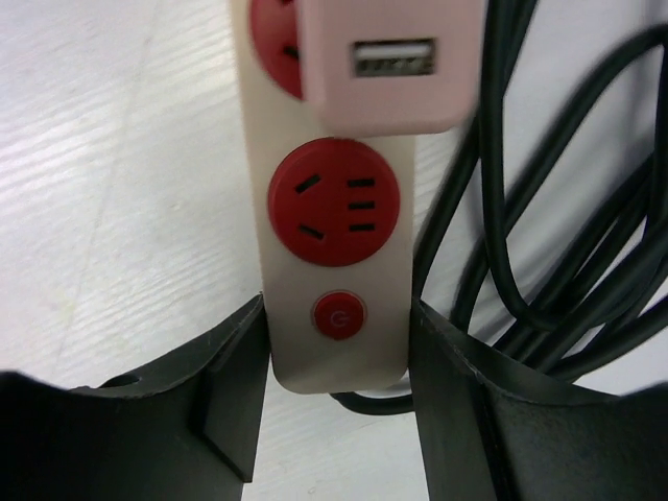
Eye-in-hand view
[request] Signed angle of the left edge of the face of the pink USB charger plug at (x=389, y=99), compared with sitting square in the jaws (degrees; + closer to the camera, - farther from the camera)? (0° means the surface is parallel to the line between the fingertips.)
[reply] -1
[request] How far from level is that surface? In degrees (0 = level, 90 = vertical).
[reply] 7°.
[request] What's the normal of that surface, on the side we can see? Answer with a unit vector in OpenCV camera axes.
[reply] x=-0.04, y=0.34, z=-0.94
